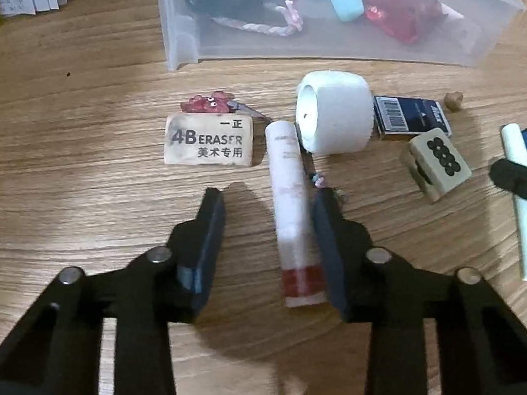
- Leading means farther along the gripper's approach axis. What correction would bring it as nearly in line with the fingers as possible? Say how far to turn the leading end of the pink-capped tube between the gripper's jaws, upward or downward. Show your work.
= Ends: upper (279, 120); lower (306, 306)
Axis, lower to upper (right, down, forward): x=-0.09, y=-0.92, z=0.38
Fingers: x=0.01, y=-0.49, z=0.87
Result: Turn it 38 deg down
